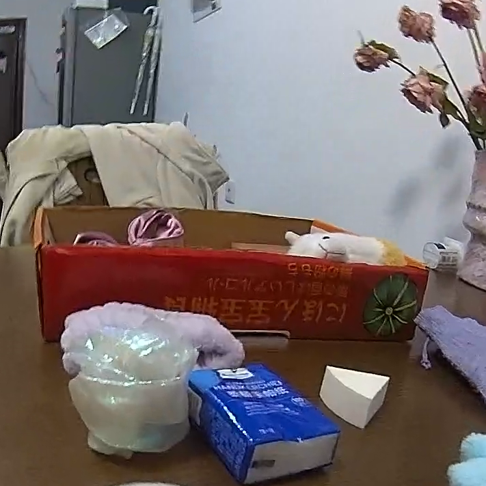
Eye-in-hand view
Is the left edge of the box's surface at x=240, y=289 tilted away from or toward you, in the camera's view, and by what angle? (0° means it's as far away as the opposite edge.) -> 21° toward.
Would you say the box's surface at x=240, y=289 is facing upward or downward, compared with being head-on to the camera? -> Down.
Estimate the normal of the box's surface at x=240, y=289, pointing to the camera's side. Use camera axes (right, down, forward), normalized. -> (0.35, 0.23, -0.91)
